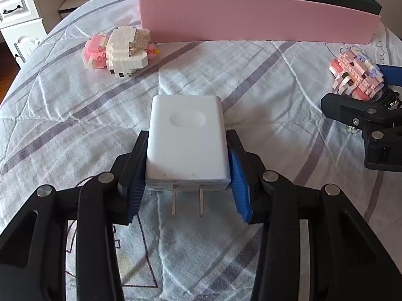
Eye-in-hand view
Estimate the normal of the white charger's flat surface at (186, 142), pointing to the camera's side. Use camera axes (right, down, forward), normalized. x=0.06, y=-0.43, z=-0.90
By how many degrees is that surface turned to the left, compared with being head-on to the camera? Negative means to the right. 0
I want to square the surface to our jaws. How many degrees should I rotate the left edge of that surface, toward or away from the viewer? Turn it 1 deg toward the viewer
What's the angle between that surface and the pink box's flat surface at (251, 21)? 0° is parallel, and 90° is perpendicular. 89 deg
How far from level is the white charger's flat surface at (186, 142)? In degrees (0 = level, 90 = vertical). 1 deg
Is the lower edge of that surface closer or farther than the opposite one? Closer
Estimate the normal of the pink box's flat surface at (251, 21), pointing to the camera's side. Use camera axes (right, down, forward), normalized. x=0.12, y=0.89, z=-0.44
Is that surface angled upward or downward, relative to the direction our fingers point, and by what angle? 30 deg down
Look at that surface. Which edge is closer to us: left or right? Left
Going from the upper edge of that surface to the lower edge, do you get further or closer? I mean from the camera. Further
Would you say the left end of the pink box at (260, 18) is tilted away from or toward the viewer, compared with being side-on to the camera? Toward
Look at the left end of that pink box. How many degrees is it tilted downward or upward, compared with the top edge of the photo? 3 deg up
